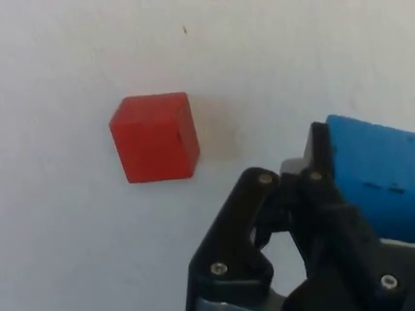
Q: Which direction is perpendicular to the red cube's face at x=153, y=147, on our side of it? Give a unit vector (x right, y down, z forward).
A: (-0.10, 0.48, -0.87)
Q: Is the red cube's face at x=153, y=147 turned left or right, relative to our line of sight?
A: Left.
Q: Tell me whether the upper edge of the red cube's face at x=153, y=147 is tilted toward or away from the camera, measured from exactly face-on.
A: Toward.
